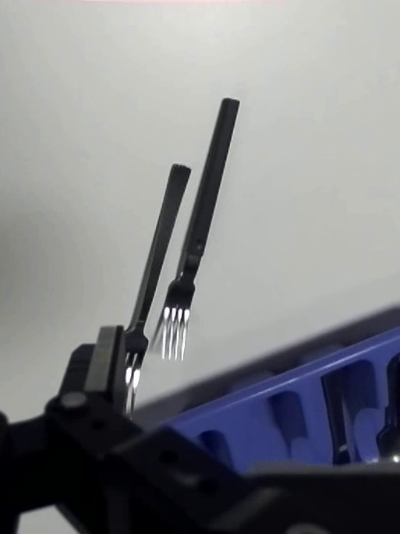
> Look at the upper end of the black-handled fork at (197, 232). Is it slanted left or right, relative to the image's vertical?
Right
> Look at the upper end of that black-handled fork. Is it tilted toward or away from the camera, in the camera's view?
Toward the camera
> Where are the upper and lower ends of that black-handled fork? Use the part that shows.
(232, 99) and (164, 358)
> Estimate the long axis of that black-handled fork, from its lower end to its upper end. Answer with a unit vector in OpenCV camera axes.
[0.25, -0.92, -0.30]
